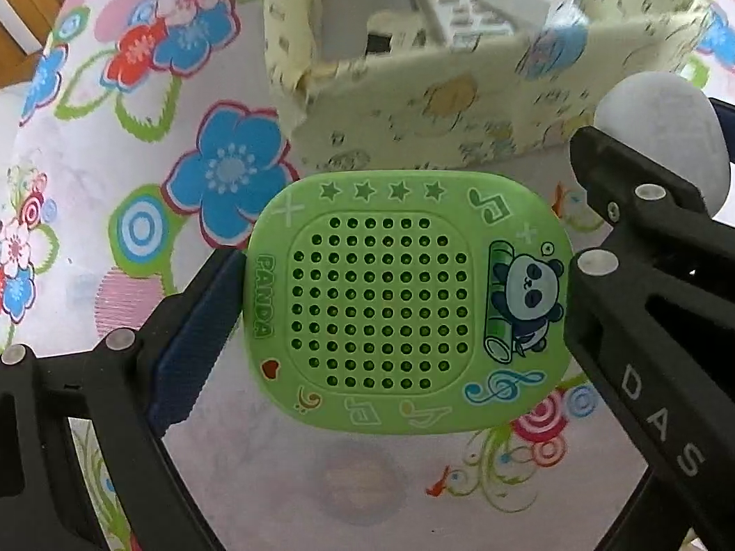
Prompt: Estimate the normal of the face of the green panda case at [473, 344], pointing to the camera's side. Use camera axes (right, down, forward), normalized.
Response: [-0.11, -0.07, -0.99]

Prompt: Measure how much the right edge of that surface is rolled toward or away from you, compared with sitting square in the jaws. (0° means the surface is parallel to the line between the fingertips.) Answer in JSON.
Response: {"direction": "toward", "degrees": 2}

